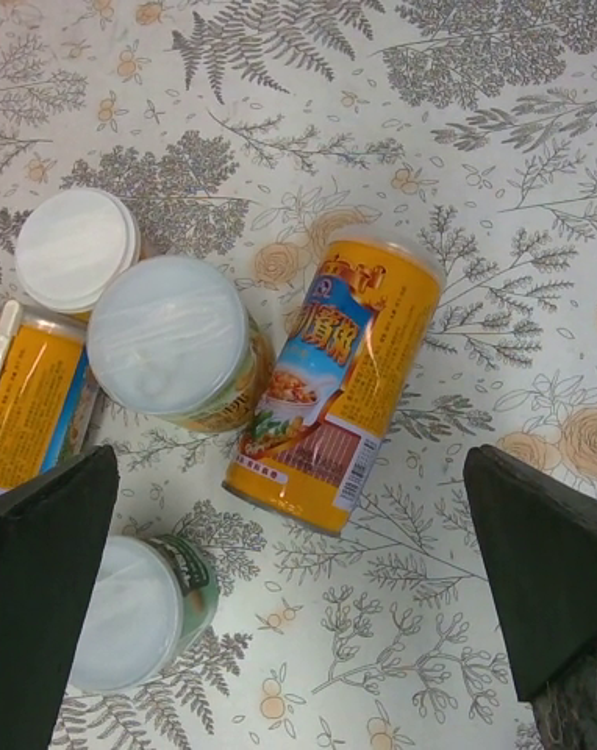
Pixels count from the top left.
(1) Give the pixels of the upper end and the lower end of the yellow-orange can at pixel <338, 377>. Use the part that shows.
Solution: <390, 236> and <286, 516>
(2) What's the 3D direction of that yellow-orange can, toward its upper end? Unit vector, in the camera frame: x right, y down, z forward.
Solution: [0.35, -0.93, 0.13]
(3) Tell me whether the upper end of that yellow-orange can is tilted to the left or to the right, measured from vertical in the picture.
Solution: Right.
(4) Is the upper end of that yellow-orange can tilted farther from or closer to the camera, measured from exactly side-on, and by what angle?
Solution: 9° farther.
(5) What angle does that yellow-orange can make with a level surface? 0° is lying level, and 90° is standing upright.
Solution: 1°.
